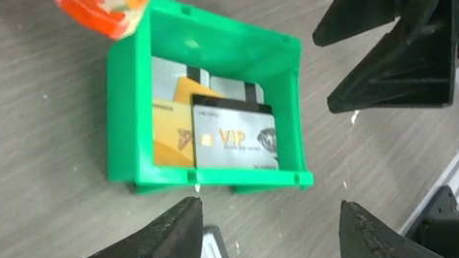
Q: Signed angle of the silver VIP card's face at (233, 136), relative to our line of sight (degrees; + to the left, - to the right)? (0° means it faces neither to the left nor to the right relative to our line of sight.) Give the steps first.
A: Normal (right, down, forward): [0.58, -0.21, -0.79]
Result: -37
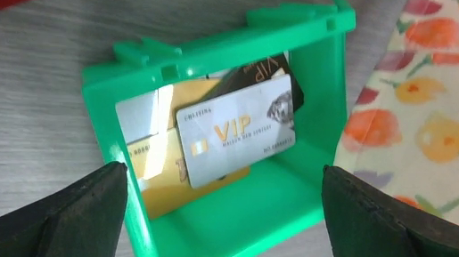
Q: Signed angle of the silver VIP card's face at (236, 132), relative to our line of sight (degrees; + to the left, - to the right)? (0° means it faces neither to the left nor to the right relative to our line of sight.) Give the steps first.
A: Normal (right, down, forward): [0.51, 0.28, -0.81]
Result: -33
